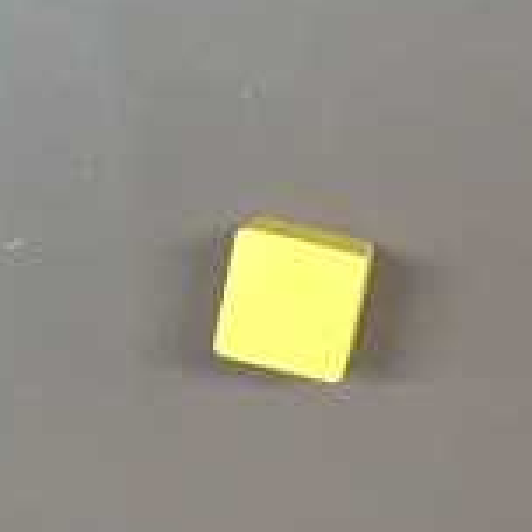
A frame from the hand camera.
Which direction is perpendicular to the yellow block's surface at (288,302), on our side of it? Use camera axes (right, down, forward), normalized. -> x=-0.14, y=0.11, z=-0.98
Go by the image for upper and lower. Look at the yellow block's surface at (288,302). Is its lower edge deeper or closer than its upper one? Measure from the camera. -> deeper
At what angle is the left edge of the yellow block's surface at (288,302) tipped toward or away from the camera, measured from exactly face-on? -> away by 7 degrees
